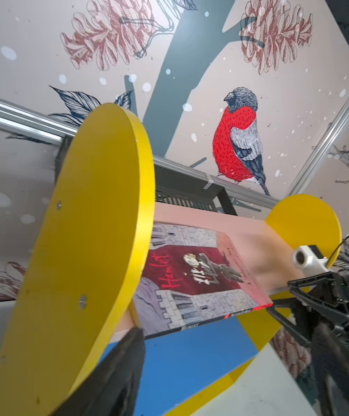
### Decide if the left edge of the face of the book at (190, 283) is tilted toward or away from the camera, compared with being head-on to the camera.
Toward.

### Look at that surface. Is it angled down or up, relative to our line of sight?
Up.

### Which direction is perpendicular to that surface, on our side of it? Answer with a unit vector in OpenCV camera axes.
(0.46, -0.77, -0.44)

